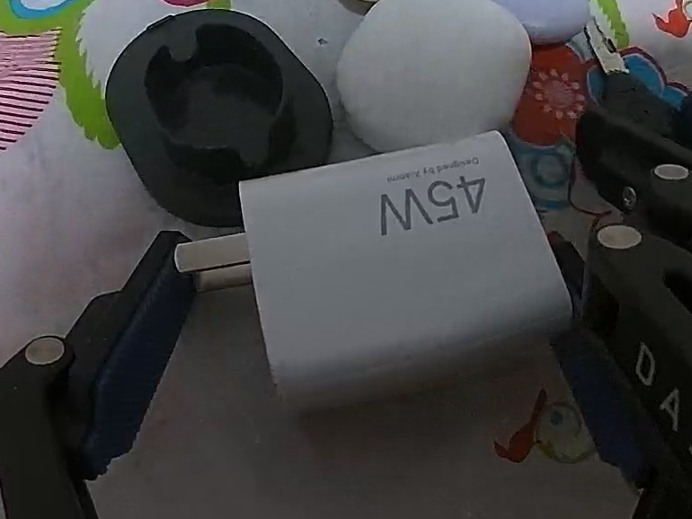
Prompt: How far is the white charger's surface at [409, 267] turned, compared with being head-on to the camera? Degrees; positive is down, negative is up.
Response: -23

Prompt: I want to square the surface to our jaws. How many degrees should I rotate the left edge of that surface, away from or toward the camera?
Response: Turn it 1° toward the camera.

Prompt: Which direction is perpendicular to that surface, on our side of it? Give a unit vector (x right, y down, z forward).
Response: [-0.03, -0.40, -0.91]

